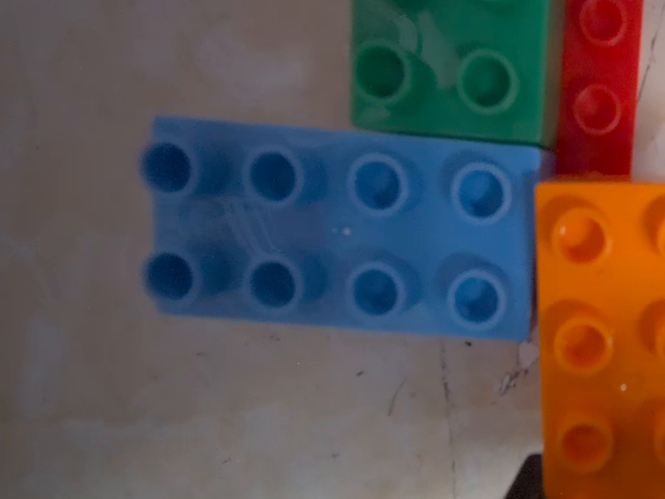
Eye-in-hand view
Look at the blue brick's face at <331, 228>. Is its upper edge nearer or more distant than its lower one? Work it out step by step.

Normal (right, down, forward): x=-0.56, y=0.17, z=-0.81
Result: nearer

